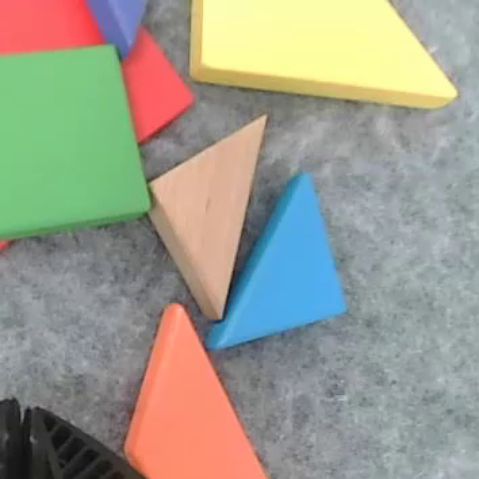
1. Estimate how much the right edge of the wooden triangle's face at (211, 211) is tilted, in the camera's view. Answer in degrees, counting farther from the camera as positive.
28
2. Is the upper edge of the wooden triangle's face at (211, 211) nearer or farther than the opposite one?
farther
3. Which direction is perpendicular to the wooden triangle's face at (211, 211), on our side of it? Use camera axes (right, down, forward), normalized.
x=0.49, y=-0.15, z=-0.86
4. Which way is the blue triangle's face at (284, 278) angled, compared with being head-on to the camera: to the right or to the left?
to the right
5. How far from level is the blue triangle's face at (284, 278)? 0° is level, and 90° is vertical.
1 degree
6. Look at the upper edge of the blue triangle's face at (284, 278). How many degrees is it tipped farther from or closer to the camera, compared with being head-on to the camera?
8 degrees farther from the camera
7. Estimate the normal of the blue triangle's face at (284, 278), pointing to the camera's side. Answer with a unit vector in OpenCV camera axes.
x=0.48, y=-0.17, z=-0.86
